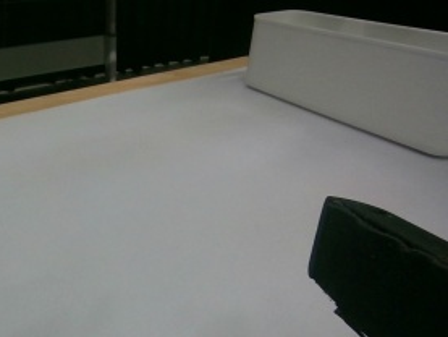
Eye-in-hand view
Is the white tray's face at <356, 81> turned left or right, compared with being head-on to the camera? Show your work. Normal (right, down, forward): [-0.70, 0.30, -0.65]
Result: Left
